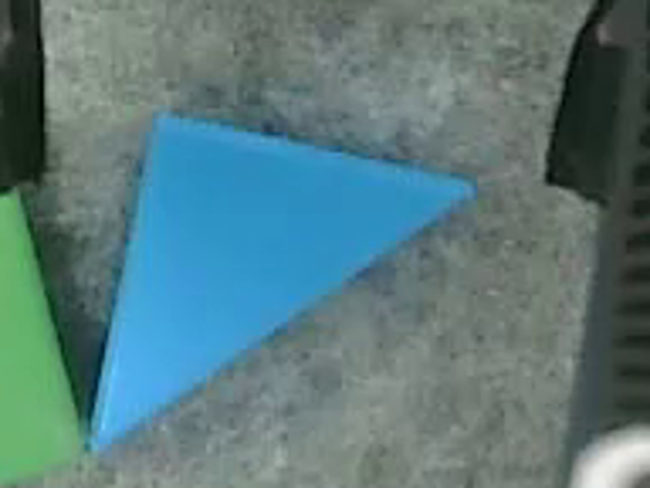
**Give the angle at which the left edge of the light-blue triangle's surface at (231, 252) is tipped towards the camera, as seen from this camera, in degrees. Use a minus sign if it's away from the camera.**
6

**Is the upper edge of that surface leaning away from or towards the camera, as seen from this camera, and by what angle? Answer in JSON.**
{"direction": "towards", "degrees": 7}

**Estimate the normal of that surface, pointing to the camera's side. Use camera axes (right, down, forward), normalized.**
[0.16, 0.12, -0.98]

